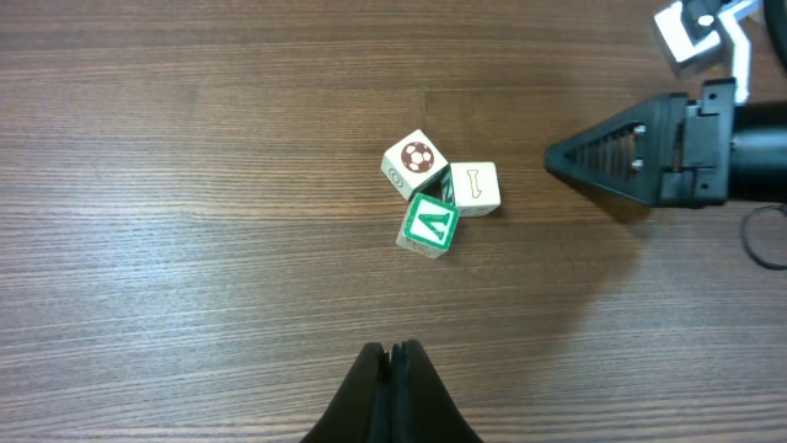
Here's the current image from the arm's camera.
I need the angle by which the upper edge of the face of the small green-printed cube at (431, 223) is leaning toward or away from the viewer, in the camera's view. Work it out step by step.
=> Normal (right, down, forward): [0.11, -0.22, -0.97]
Result: 12 degrees away
